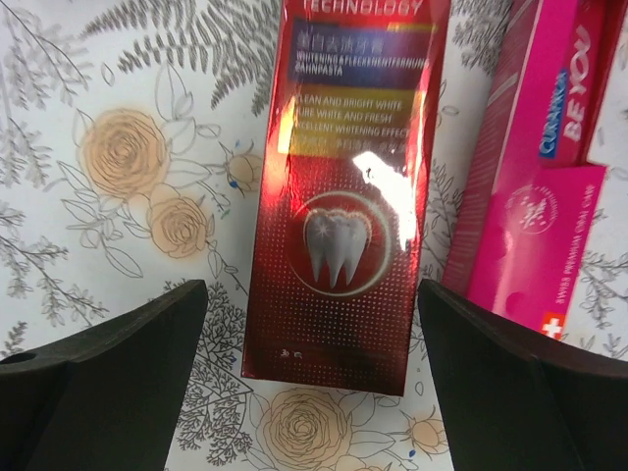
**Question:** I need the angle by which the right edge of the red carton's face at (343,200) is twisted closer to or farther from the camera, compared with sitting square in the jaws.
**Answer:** 3 deg closer to the camera

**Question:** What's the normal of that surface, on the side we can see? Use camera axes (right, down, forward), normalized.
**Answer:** (-0.06, 0.02, -1.00)

